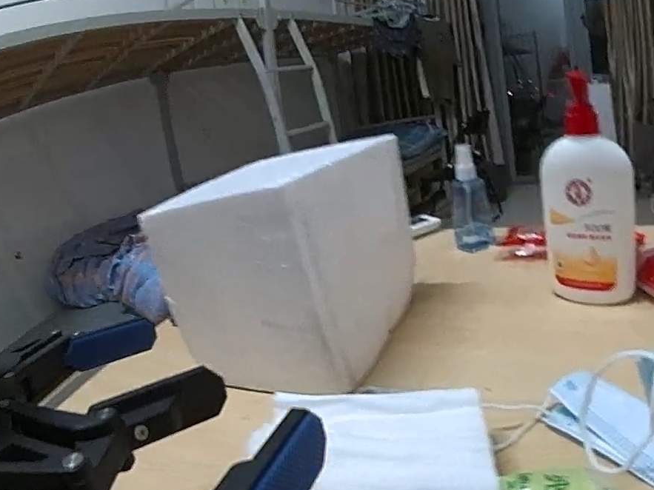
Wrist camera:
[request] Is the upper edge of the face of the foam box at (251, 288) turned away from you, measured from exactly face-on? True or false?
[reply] false
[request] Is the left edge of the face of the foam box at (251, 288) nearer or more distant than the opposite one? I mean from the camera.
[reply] more distant
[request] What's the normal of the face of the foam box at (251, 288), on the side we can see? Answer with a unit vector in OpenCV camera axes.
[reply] x=-0.49, y=0.37, z=-0.79
